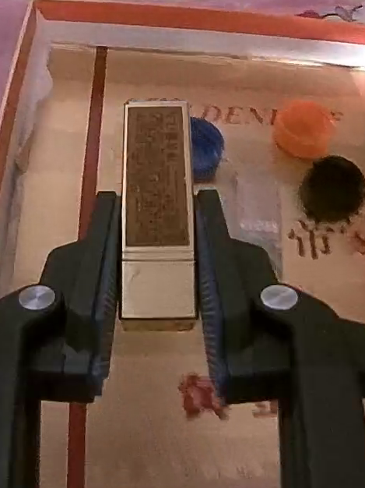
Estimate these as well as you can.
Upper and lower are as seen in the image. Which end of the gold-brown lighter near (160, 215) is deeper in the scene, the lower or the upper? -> upper
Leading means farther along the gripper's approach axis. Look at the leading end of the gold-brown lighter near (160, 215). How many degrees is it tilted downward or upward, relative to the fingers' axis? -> 31 degrees up
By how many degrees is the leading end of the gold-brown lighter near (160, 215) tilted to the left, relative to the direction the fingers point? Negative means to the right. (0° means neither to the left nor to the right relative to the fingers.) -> 0
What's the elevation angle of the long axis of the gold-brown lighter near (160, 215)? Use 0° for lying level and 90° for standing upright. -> 2 degrees
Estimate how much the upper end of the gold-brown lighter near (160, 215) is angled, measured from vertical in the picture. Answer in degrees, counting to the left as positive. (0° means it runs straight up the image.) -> 0
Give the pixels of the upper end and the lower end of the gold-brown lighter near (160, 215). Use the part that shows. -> (159, 99) and (161, 330)
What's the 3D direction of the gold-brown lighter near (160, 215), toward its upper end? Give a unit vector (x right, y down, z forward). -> (-0.03, -0.91, 0.42)
